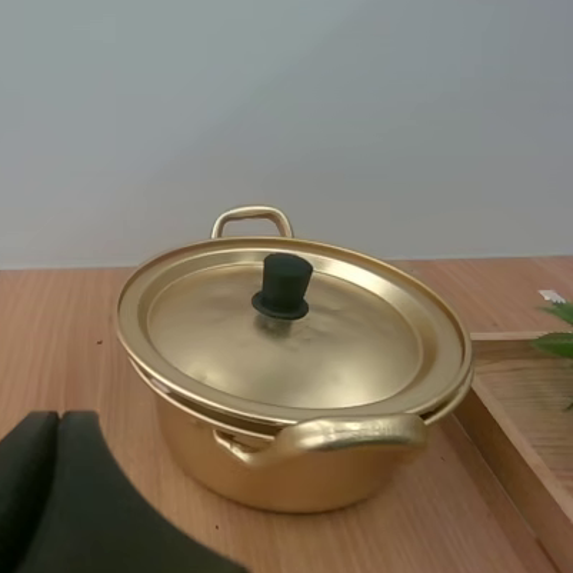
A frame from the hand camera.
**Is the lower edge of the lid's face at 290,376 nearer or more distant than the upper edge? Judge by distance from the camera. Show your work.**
Normal (right, down, forward): [0.08, -0.87, -0.49]
Result: nearer

